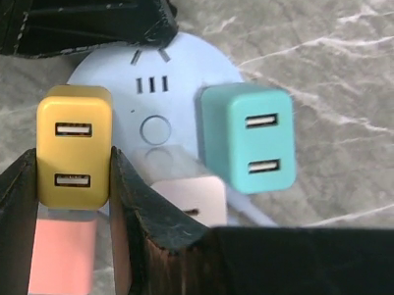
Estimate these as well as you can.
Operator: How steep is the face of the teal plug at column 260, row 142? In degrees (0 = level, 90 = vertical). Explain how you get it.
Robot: Normal (right, down, forward): x=0.26, y=0.22, z=-0.94
Up: x=0.27, y=0.20, z=-0.94
Result: 1 degree
